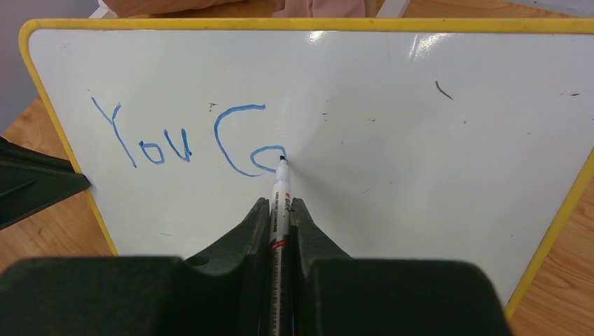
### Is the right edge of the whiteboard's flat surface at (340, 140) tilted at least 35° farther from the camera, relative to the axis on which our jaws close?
nope

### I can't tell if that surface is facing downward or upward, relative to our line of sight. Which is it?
downward

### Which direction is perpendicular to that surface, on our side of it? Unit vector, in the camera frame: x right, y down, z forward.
x=-0.23, y=0.50, z=-0.84

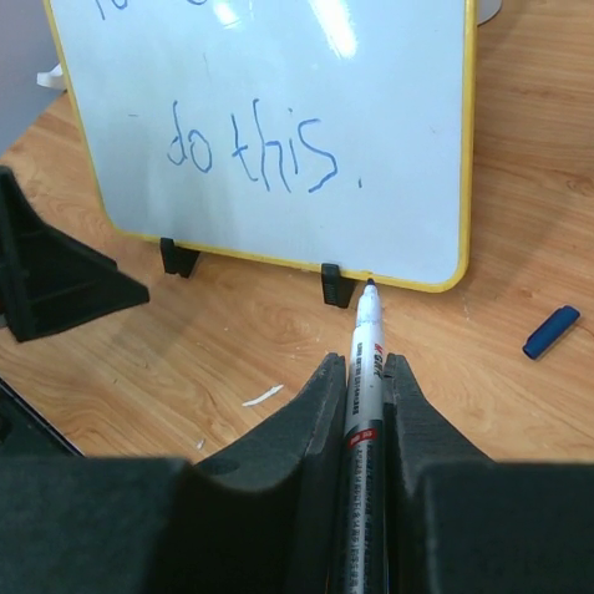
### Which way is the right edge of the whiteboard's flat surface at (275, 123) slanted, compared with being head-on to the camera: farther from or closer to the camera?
closer to the camera

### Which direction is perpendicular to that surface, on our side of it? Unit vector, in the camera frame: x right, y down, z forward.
x=-0.58, y=0.41, z=-0.70

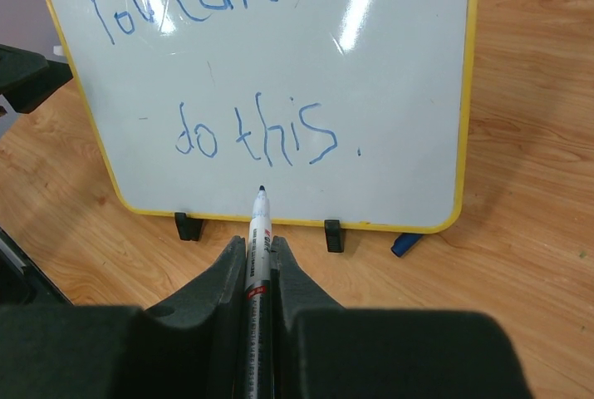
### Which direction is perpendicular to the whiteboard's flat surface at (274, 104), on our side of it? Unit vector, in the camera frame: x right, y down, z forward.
x=-0.29, y=0.46, z=-0.84

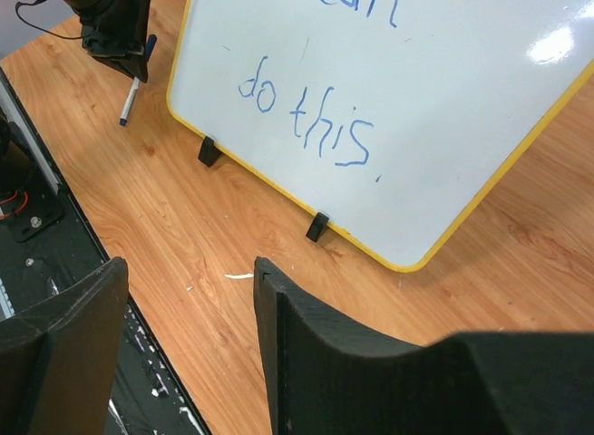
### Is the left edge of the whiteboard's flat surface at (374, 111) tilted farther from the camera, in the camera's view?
yep

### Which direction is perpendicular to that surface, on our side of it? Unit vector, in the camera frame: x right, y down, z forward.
x=-0.49, y=0.31, z=-0.81

